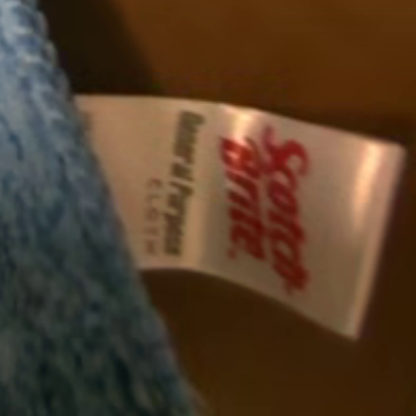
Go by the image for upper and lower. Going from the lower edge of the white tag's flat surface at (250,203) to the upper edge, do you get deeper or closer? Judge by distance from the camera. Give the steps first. Normal (right, down, forward): [0.25, 0.39, -0.89]
Result: Closer.
